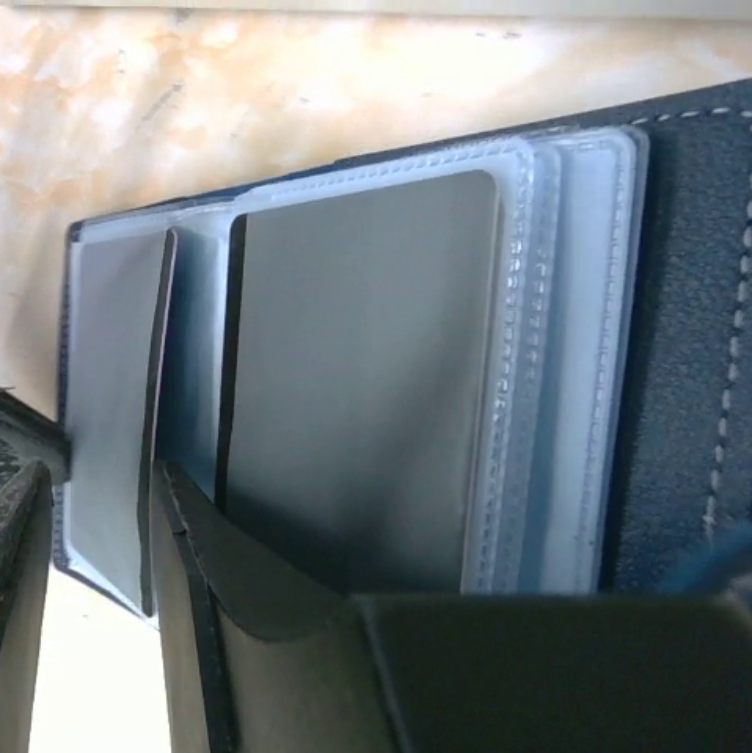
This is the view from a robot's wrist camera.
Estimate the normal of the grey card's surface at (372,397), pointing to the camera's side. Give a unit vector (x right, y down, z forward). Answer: (-0.59, -0.06, -0.80)
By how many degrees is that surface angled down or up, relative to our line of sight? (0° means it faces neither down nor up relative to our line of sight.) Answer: up by 2 deg
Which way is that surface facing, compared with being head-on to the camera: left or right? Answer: left
